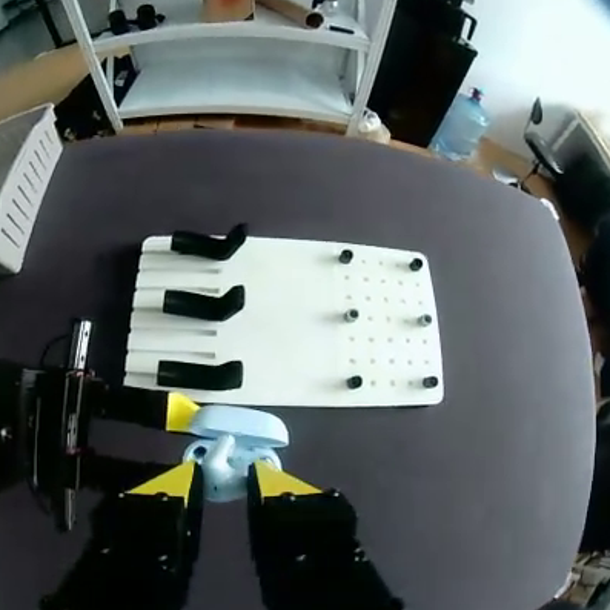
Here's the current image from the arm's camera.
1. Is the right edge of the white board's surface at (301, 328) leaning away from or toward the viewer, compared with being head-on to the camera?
away
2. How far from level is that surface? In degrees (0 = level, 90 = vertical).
0 degrees
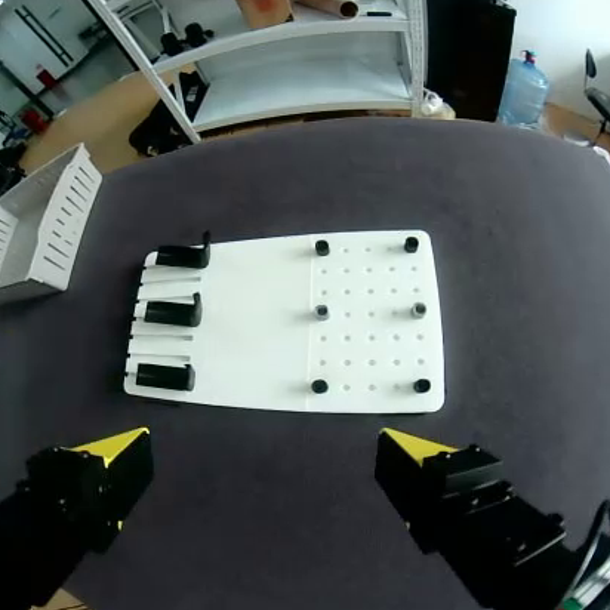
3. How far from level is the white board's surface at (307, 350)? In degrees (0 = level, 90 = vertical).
0 degrees
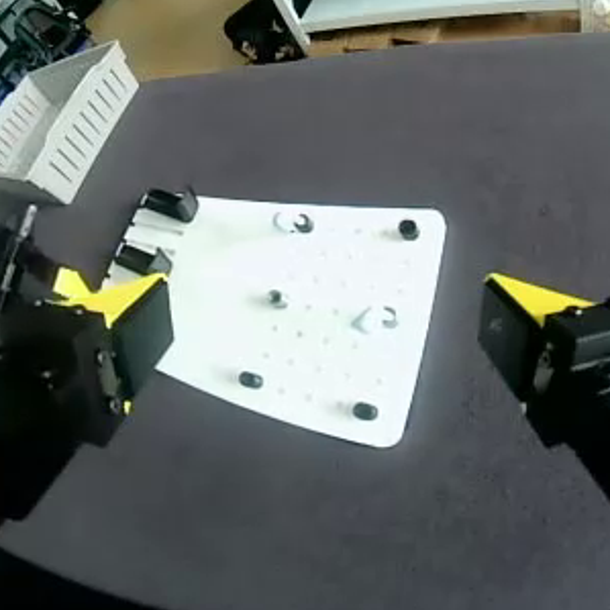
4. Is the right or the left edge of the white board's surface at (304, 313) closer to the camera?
right
